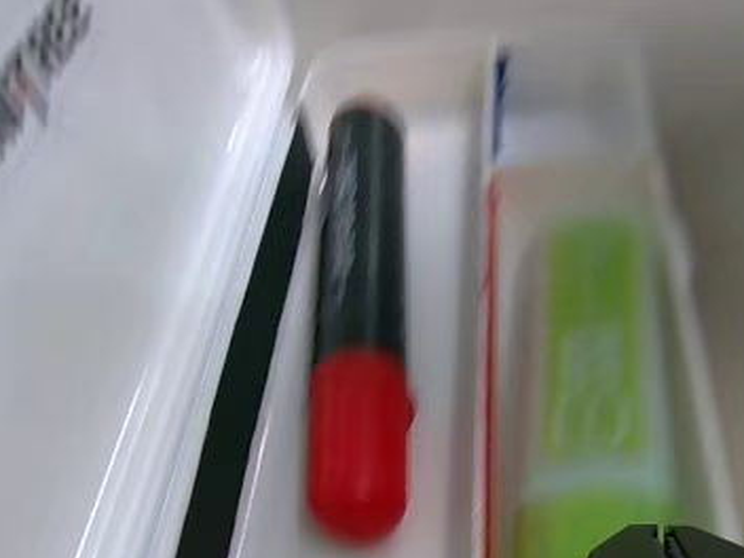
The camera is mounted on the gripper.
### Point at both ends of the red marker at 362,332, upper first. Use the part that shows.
370,105 and 356,542

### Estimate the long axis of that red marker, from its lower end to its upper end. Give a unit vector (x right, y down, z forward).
[0.04, -0.65, 0.76]

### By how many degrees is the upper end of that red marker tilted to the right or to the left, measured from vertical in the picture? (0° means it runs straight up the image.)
2° right.

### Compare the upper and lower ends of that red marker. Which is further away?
Upper.

